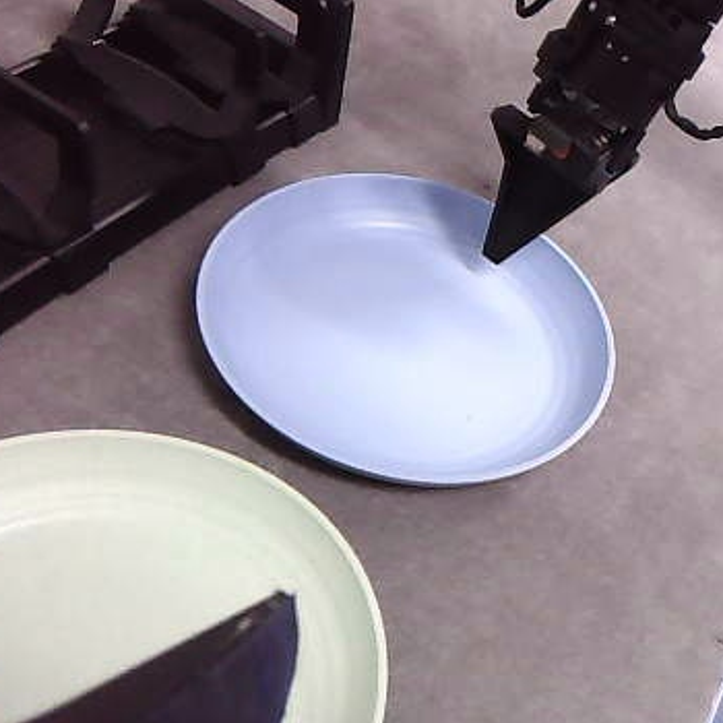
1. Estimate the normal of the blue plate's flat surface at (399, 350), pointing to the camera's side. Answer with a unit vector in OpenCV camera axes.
x=0.14, y=-0.63, z=-0.76
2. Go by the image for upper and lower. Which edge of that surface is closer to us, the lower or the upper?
The lower edge
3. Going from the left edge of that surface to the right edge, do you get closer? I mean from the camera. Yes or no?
No
